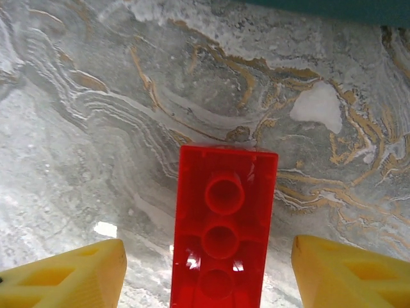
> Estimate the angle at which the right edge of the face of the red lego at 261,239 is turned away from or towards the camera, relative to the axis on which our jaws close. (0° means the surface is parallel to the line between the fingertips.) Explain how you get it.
Normal (right, down, forward): (-0.09, 0.13, -0.99)
Line between the fingertips: (1.00, -0.02, -0.01)
Result: 5° towards
